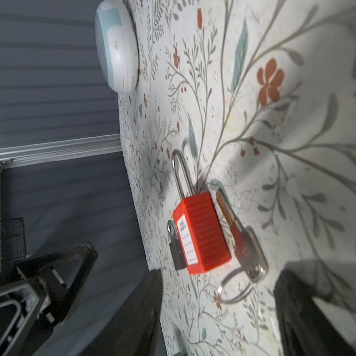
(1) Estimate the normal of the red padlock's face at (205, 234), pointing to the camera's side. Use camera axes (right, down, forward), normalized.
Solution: x=0.08, y=-0.36, z=-0.93
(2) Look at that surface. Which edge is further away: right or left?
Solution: Right.
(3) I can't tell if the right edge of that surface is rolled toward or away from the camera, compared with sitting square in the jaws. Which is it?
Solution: Away.
